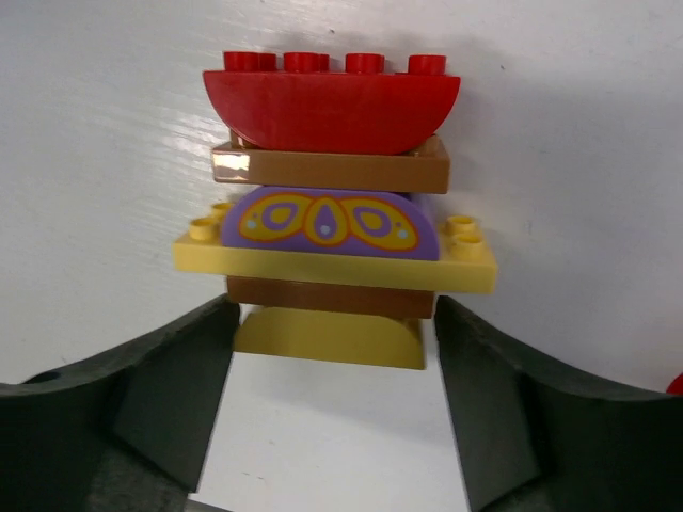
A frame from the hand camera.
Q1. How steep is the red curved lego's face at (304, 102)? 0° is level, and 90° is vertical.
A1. 2 degrees

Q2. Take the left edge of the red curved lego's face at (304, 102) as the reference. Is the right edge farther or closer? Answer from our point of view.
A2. Closer

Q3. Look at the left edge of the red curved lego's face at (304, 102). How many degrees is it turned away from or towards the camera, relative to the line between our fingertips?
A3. 7 degrees away from the camera

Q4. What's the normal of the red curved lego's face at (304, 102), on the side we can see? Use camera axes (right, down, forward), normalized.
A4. x=-0.16, y=0.45, z=-0.88

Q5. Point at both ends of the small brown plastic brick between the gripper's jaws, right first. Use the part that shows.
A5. (433, 306) and (226, 289)

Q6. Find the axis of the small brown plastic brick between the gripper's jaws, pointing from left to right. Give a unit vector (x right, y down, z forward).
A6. x=0.99, y=0.07, z=-0.09

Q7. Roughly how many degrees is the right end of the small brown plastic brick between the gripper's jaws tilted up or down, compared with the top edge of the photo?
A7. 5 degrees down

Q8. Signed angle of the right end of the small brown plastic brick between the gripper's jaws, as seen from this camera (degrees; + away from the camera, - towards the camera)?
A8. -7

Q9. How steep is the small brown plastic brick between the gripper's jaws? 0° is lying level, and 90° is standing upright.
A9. 2 degrees

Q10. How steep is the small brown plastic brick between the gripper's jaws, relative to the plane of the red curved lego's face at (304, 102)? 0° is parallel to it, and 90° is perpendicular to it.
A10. 2 degrees

